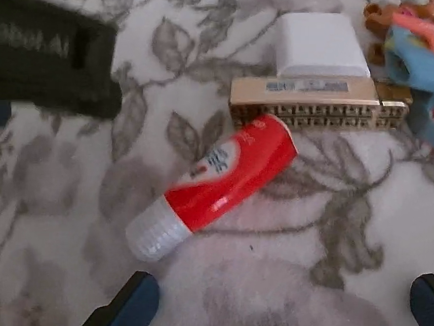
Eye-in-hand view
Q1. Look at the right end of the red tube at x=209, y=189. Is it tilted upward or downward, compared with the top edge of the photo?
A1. Up

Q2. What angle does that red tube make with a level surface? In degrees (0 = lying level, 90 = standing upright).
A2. 9 deg

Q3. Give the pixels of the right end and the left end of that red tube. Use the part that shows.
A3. x=289, y=129 and x=132, y=252

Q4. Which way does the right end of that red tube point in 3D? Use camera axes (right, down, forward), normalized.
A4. [0.79, -0.61, -0.04]

